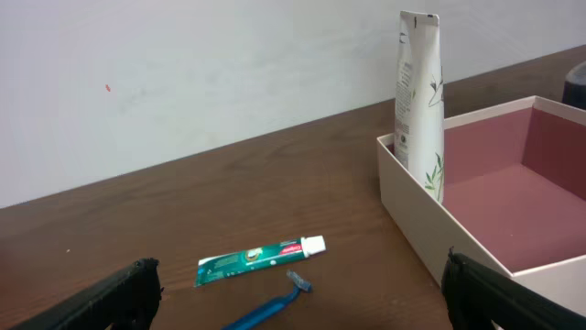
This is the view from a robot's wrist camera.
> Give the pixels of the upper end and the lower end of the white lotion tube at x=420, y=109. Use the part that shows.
x=416, y=8 and x=424, y=202
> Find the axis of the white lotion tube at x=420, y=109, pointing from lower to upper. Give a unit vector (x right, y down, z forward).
x=-0.21, y=-0.89, z=-0.41
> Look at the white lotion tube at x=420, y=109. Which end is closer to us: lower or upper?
Upper.
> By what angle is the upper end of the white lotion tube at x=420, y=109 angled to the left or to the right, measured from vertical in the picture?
2° left.
